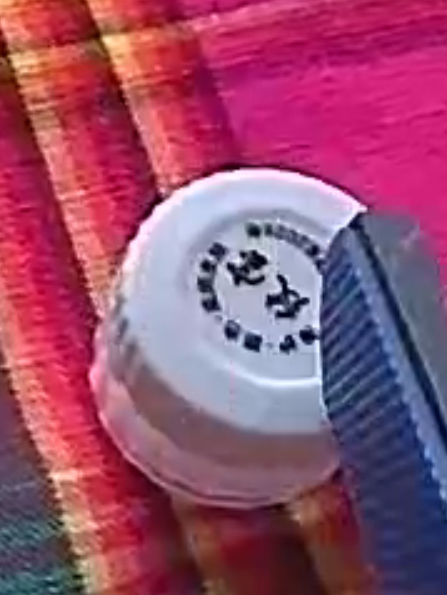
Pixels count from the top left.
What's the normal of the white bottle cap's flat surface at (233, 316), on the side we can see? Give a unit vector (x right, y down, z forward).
[0.22, -0.48, -0.85]

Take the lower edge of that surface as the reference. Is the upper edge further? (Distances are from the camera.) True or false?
True.

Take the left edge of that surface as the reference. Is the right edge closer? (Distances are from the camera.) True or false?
False.

